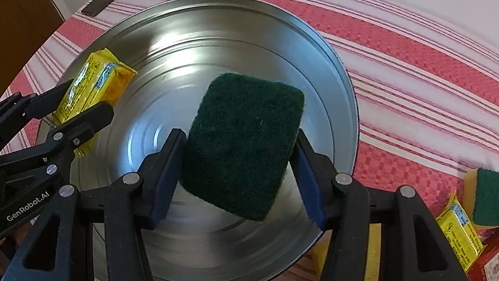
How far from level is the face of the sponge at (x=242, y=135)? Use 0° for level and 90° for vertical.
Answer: 13 deg
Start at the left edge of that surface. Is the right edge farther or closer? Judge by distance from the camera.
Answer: closer
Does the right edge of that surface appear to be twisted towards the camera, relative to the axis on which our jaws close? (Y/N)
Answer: Y
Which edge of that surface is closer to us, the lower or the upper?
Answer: the lower edge
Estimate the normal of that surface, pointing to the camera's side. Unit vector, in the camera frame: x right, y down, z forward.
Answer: (-0.17, -0.17, -0.97)
